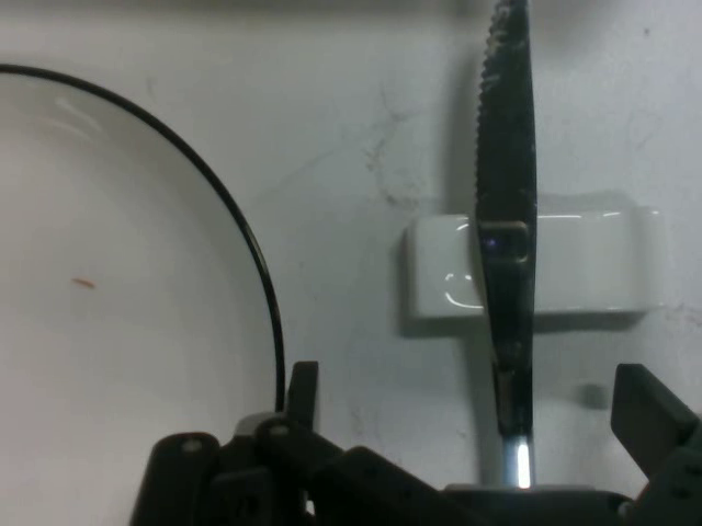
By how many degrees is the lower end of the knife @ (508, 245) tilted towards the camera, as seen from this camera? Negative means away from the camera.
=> -5
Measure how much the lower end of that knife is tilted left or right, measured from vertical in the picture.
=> right by 2 deg
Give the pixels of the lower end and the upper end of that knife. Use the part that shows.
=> (516, 486) and (502, 0)
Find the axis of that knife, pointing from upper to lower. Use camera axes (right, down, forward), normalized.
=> [0.05, 0.99, 0.09]
